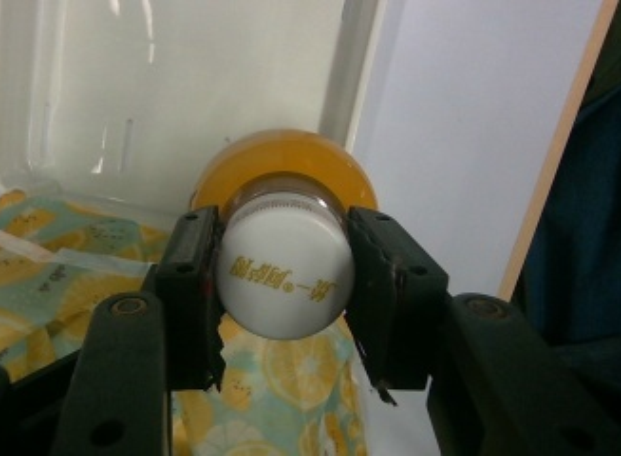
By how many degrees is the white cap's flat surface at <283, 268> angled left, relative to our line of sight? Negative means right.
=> -3
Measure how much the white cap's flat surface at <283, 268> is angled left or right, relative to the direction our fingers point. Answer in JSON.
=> {"direction": "left", "degrees": 3}
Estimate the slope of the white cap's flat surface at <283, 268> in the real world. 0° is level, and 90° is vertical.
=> 2°
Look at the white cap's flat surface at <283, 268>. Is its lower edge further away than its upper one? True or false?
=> true
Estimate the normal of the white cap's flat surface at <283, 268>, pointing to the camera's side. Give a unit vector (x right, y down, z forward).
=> [0.10, 0.26, -0.96]
